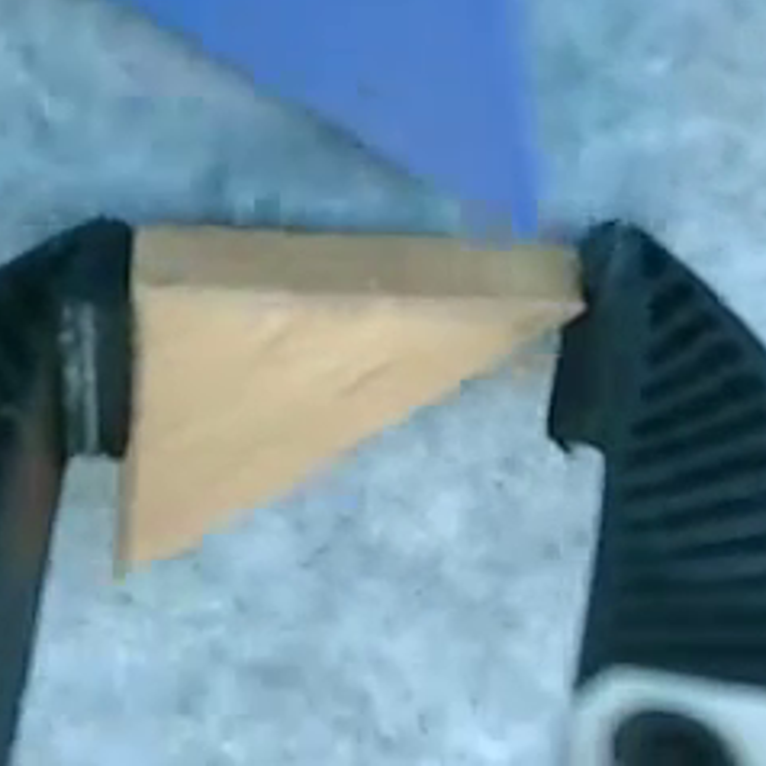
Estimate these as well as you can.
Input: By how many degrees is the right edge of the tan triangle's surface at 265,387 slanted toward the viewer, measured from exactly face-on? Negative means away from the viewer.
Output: -2
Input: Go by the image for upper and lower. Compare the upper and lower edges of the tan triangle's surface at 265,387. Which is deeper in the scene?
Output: lower
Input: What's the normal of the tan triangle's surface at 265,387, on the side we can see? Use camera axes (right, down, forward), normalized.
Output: x=0.08, y=0.79, z=-0.61
